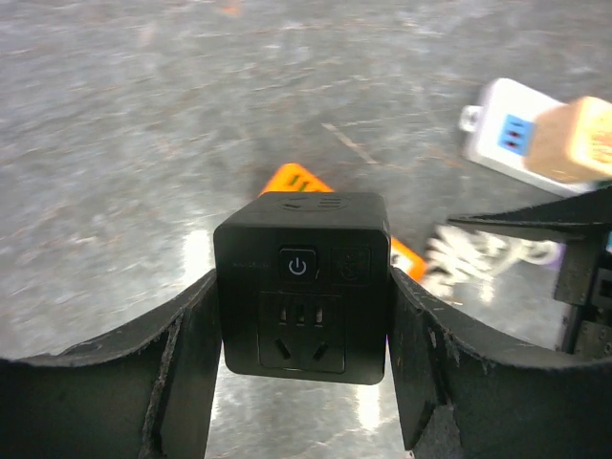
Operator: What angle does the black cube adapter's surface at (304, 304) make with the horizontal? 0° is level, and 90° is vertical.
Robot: 19°.
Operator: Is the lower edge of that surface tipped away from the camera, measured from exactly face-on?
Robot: Yes.
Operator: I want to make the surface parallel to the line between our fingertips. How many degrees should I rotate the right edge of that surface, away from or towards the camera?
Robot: Turn it 7° away from the camera.
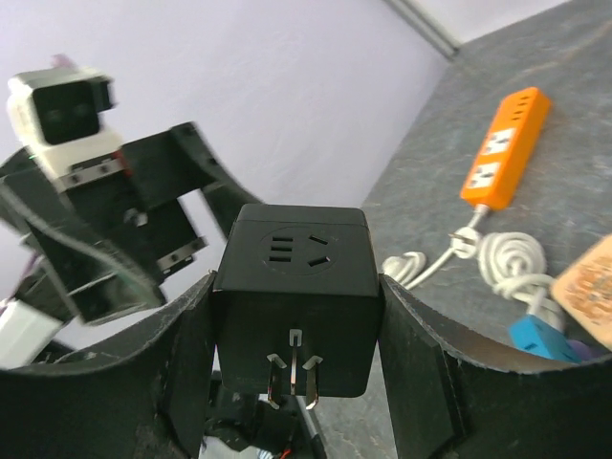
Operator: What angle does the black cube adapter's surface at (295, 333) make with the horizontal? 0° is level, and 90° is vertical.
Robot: 85°.
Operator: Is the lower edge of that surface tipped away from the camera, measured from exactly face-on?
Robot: Yes.
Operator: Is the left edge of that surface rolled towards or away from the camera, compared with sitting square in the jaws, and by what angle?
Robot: 2° away from the camera.
